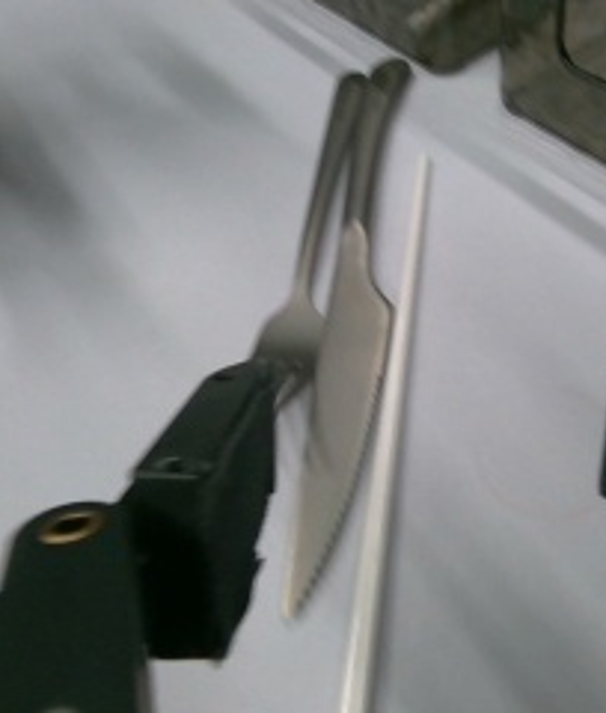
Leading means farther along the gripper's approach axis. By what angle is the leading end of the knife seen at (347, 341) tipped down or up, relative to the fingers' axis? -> 40 degrees up
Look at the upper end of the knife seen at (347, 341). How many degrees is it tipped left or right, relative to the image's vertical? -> 6 degrees right
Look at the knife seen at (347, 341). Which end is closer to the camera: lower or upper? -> the lower end
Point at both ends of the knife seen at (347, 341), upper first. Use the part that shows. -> (379, 57) and (316, 620)
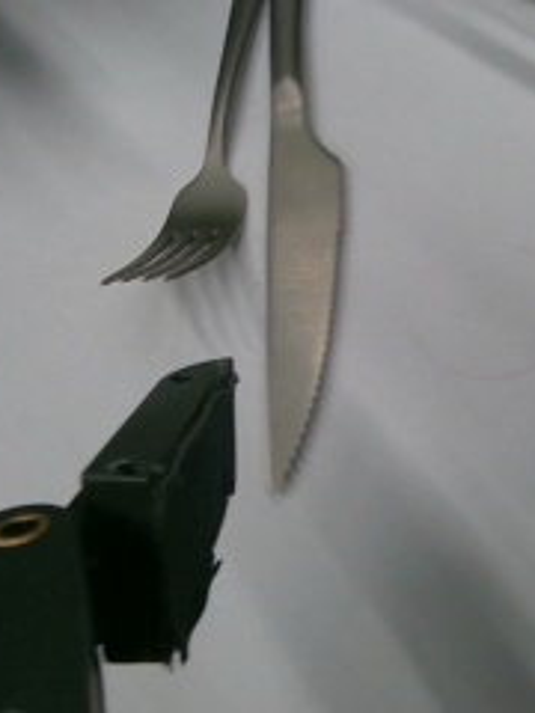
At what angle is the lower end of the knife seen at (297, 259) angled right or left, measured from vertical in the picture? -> 0 degrees
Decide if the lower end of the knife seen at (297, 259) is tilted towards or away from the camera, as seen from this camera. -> towards the camera
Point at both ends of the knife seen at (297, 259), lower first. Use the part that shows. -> (296, 491) and (298, 1)
